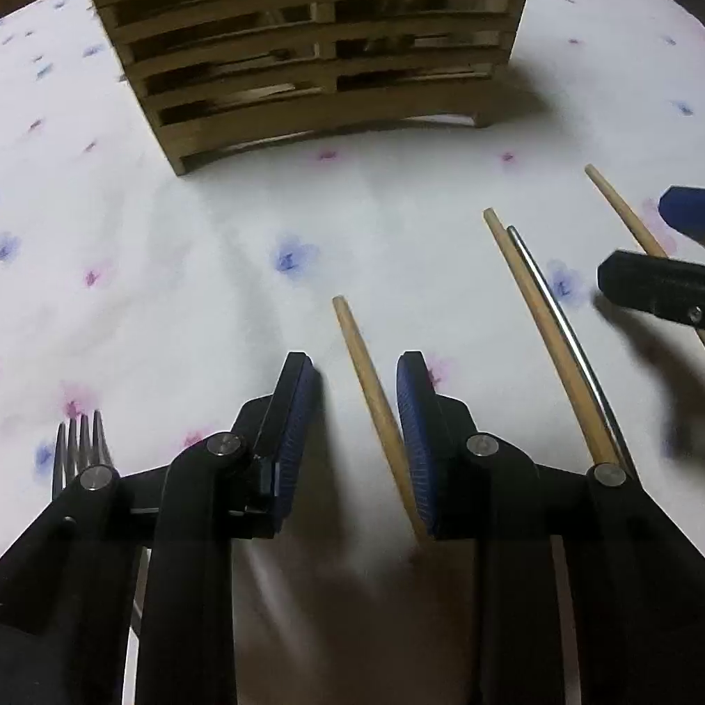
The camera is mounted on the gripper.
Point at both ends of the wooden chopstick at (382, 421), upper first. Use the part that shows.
(340, 295) and (426, 545)
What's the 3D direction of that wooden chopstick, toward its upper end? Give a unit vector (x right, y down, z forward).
x=-0.30, y=-0.91, z=0.27
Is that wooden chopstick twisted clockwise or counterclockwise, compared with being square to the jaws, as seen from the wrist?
counterclockwise
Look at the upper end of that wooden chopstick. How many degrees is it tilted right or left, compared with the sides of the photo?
left by 19°
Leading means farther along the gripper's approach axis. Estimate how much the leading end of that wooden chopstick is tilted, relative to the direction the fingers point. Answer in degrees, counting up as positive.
45
